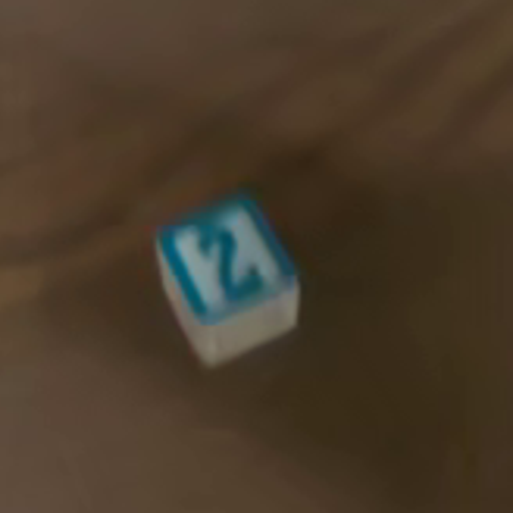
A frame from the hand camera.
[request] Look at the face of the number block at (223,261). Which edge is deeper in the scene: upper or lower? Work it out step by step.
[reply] Normal (right, down, forward): [0.01, -0.40, -0.92]
Result: Upper.
